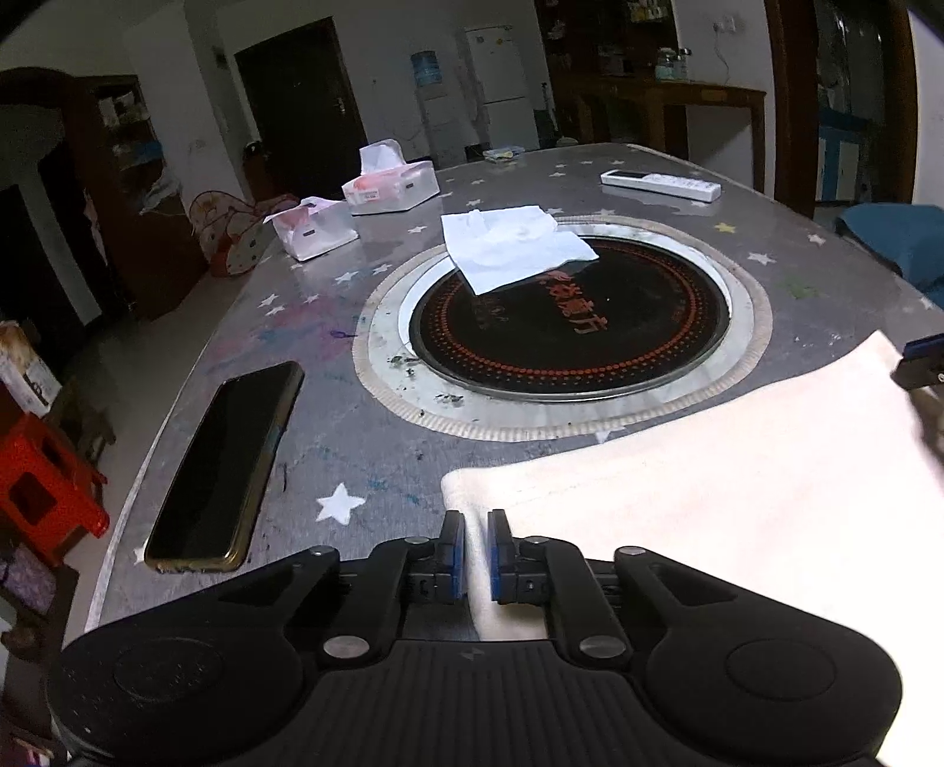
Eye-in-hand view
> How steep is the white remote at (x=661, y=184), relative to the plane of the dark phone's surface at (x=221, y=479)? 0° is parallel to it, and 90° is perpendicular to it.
1°.
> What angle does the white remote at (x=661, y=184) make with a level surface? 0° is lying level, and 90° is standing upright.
1°.
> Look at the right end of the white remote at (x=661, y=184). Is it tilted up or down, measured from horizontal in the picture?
Down.
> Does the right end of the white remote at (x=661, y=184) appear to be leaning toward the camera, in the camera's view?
Yes.
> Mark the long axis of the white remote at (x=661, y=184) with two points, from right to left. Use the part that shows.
(x=721, y=194) and (x=600, y=177)
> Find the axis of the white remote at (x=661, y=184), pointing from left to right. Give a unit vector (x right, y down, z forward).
x=0.71, y=0.31, z=-0.63
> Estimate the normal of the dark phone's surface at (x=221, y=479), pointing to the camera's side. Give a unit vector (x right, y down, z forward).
x=-0.20, y=-0.76, z=-0.62
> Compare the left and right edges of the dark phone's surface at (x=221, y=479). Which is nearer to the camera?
Right.
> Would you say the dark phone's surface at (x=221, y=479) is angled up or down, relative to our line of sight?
Up.
